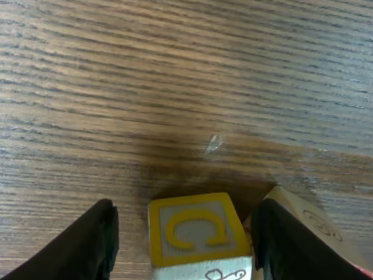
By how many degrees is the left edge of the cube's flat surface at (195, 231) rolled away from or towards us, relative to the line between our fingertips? 5 degrees away
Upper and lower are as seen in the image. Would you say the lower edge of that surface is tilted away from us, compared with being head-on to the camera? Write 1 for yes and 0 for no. 0
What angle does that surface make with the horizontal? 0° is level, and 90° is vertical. 87 degrees
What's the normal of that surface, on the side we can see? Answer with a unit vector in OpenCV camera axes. [-0.08, -0.85, -0.52]
